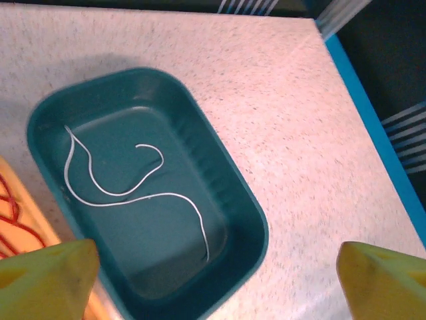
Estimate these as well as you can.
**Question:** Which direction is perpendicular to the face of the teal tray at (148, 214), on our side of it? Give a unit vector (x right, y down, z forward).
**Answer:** x=0.38, y=-0.31, z=-0.87

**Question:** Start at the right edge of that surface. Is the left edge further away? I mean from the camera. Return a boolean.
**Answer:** False

